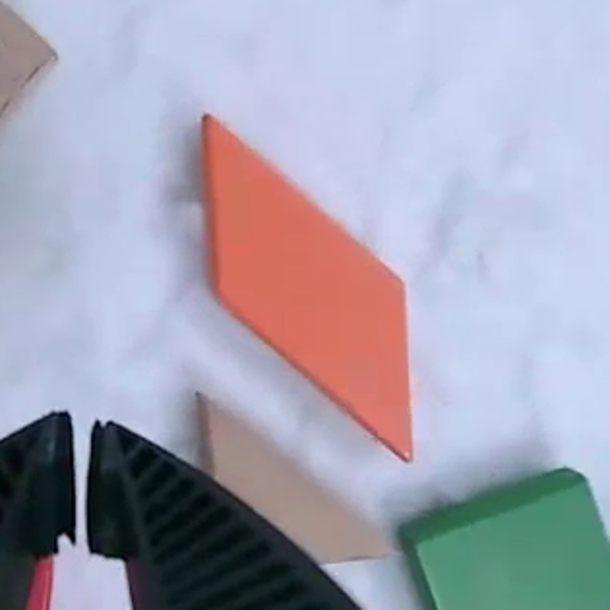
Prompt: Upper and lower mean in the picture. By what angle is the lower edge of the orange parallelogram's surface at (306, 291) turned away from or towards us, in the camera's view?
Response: 2° towards us

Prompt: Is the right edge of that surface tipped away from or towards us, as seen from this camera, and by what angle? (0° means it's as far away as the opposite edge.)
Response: 16° away from us

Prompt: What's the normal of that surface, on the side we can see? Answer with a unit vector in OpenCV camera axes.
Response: (0.27, -0.02, -0.96)

